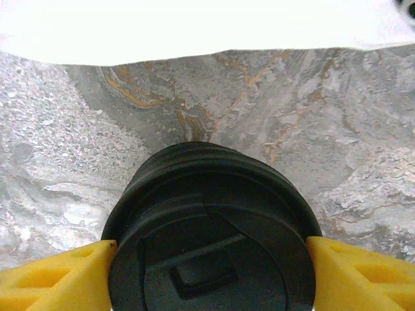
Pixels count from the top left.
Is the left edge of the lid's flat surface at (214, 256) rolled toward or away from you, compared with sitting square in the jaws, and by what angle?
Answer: Toward me by 1°
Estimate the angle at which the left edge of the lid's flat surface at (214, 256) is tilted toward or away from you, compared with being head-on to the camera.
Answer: Toward me by 4°
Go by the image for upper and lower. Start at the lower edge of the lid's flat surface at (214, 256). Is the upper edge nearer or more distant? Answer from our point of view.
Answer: Nearer
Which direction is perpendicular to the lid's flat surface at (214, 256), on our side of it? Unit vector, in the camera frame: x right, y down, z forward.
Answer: [0.02, 0.27, -0.96]
